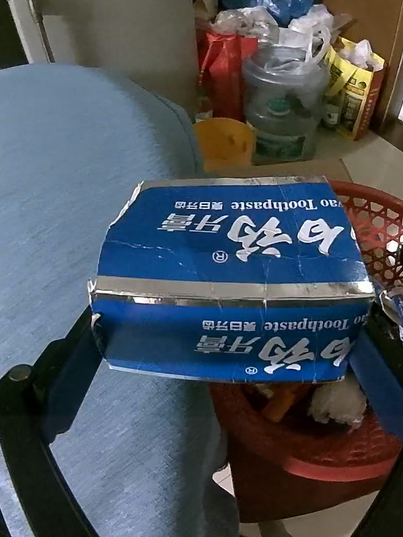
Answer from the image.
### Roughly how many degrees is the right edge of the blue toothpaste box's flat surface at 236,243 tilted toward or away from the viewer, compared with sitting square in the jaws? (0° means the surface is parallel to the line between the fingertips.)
Toward the viewer by 3°

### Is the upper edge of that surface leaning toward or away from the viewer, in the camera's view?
Away from the viewer

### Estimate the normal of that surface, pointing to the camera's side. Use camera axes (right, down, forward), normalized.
(-0.09, -0.65, -0.76)

